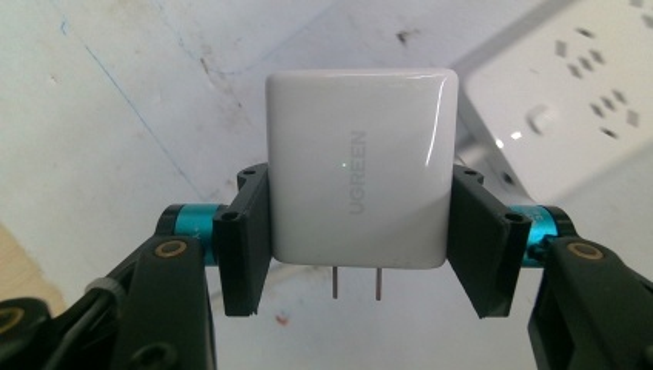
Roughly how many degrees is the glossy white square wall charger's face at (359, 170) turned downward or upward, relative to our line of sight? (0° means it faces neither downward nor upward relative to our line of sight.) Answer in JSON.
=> {"direction": "down", "degrees": 10}
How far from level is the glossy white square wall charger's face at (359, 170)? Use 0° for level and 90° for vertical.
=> 3°.
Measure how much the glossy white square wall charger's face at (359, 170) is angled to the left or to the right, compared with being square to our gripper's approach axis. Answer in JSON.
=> {"direction": "left", "degrees": 3}
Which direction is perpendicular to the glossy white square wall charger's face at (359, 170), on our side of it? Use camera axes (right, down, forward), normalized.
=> [-0.05, 0.21, -0.98]
